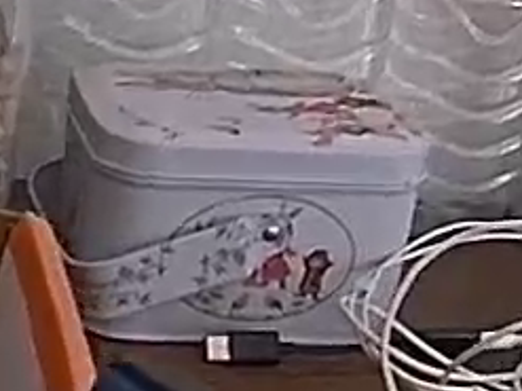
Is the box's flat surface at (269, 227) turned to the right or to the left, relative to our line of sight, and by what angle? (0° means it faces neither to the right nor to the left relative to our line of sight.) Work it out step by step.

Normal (right, down, forward): x=0.33, y=0.27, z=-0.90
Result: To the right by 20°

